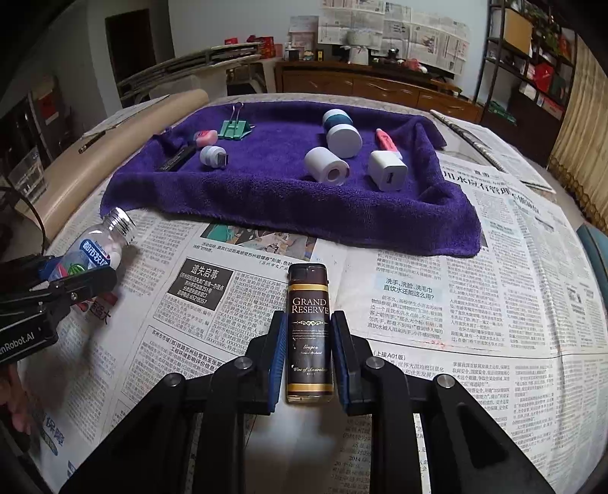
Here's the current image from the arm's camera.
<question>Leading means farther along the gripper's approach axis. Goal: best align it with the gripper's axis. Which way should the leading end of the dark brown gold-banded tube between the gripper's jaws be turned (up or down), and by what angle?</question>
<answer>turn it 41° down</answer>
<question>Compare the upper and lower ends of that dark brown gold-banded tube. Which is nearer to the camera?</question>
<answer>lower</answer>
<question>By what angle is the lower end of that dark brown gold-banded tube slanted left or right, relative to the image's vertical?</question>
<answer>0°</answer>
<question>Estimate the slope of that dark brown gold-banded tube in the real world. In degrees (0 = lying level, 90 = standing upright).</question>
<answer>2°</answer>
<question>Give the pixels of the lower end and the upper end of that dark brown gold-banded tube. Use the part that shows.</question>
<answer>(309, 401) and (309, 263)</answer>
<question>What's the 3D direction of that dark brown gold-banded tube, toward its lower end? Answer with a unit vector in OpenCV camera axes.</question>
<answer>[-0.01, 0.80, -0.61]</answer>
